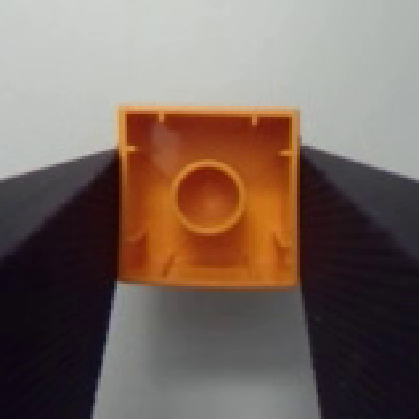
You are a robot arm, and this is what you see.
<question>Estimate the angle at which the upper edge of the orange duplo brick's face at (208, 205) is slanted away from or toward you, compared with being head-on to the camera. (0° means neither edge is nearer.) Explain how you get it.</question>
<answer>Normal (right, down, forward): (0.02, 0.12, -0.99)
Result: 7° toward</answer>
